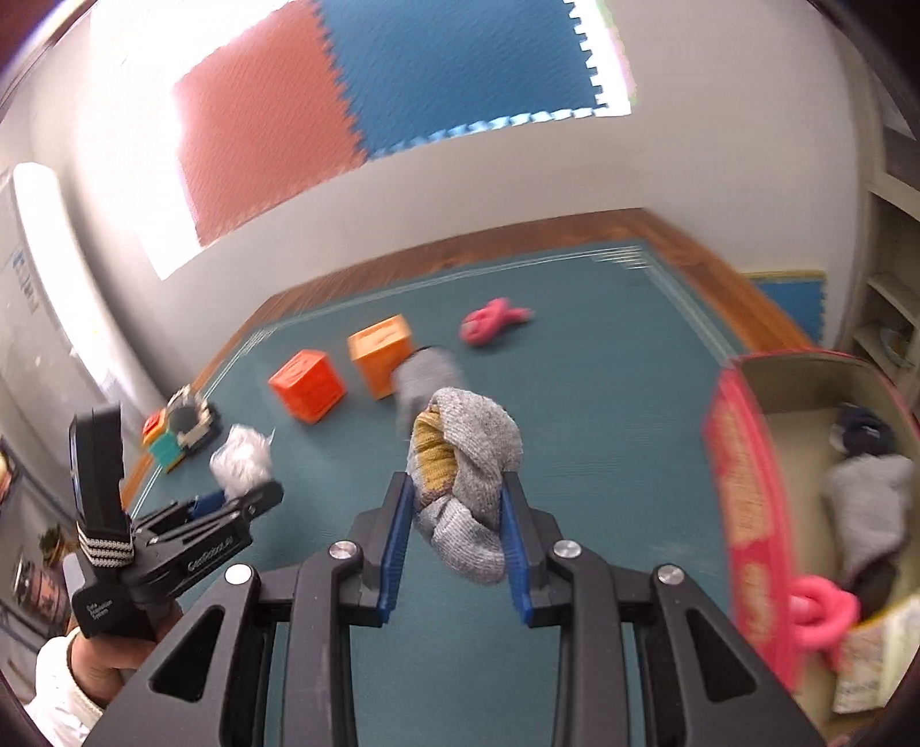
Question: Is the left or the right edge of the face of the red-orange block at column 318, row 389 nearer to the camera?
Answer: The left edge

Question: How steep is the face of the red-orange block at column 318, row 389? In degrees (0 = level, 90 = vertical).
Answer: 90°

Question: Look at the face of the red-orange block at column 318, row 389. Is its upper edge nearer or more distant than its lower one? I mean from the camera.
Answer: Nearer

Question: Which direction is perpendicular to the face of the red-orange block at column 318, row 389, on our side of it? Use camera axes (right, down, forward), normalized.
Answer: (0.82, 0.14, -0.56)

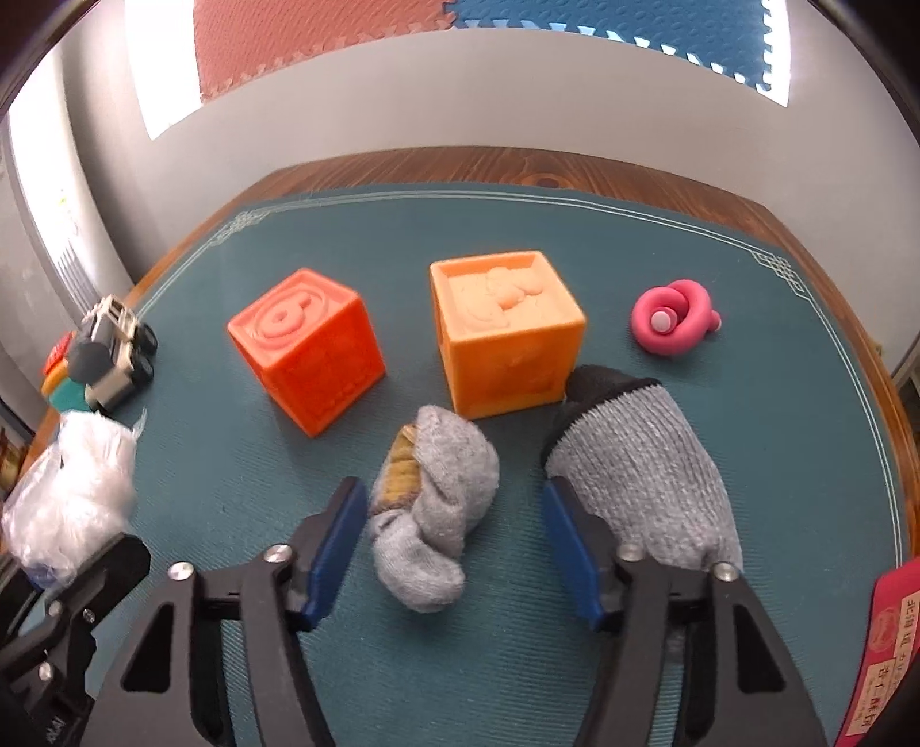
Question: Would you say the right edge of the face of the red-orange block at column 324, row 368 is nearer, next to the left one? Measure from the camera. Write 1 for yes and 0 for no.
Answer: 0

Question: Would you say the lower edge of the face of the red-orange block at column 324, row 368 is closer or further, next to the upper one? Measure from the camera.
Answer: Further

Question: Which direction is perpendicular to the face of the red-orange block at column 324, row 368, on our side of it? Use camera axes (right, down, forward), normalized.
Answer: (0.77, 0.45, -0.45)

